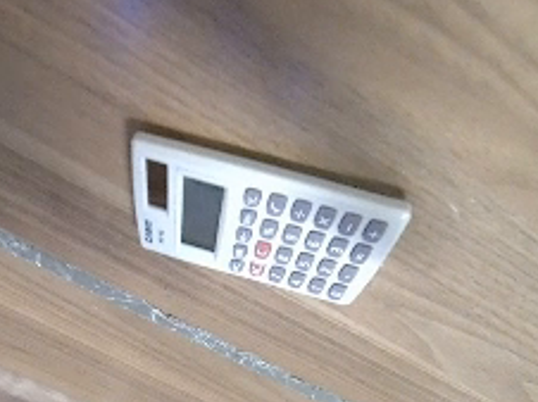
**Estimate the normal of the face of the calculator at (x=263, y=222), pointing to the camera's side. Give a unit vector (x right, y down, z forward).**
(-0.21, 0.74, -0.65)

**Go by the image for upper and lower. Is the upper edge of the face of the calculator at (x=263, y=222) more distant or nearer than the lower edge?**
Nearer

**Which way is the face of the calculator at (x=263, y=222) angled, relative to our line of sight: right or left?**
Left

